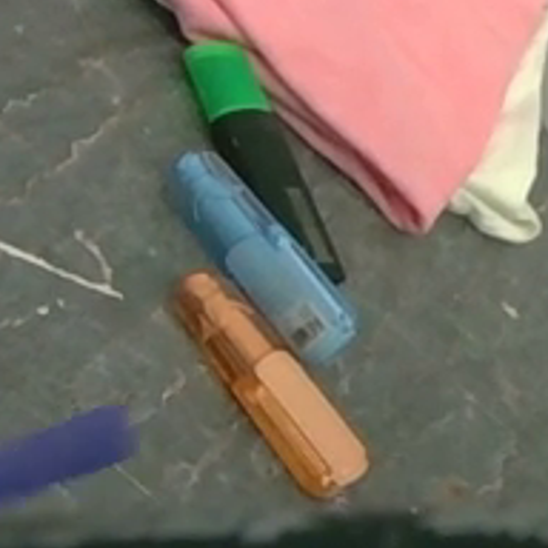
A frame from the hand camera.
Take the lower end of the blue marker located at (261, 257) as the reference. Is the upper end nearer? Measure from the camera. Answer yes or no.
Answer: No
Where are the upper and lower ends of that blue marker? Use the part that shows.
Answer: (176, 160) and (343, 350)
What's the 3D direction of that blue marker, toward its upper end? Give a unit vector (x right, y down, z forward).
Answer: [-0.62, -0.76, 0.17]
